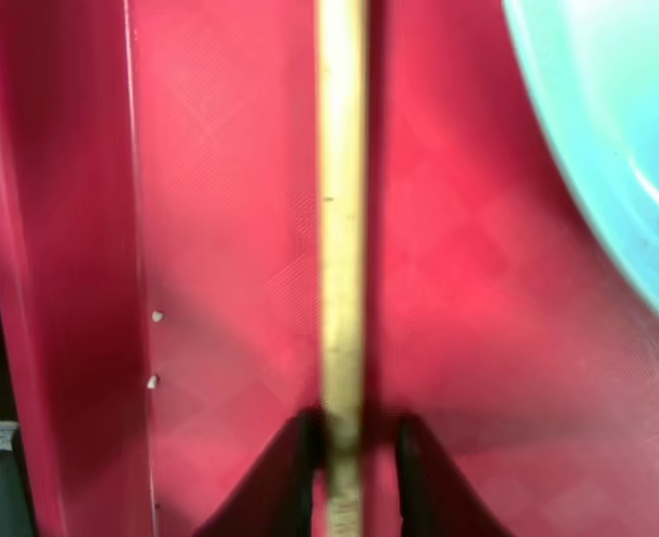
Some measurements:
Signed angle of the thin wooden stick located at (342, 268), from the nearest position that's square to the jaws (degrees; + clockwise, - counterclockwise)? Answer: 0
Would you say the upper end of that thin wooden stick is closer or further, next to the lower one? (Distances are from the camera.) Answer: closer
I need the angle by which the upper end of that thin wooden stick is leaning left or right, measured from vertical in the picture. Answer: 0 degrees
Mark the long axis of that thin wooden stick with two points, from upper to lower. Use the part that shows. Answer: (340, 0) and (343, 536)
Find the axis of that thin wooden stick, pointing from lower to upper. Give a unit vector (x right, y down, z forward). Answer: (-0.01, -0.95, -0.30)
